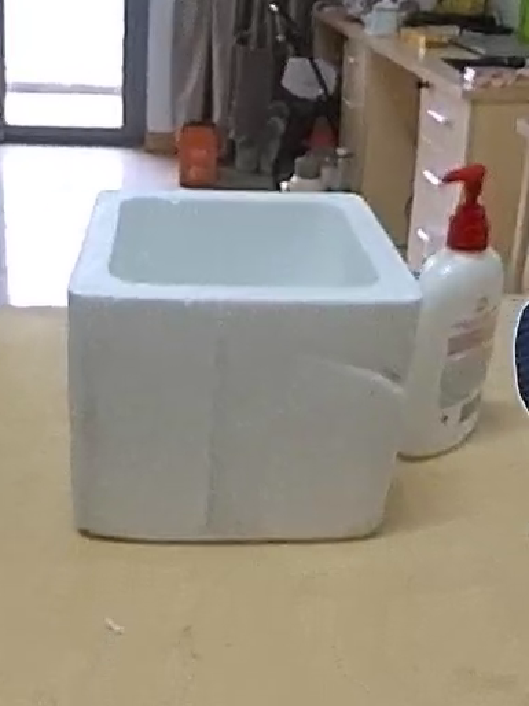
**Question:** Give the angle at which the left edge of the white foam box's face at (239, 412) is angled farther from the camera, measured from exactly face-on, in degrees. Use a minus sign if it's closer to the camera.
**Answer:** -5

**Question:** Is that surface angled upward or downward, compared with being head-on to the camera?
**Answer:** down

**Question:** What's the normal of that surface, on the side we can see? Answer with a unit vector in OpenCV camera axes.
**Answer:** x=0.10, y=0.49, z=-0.87

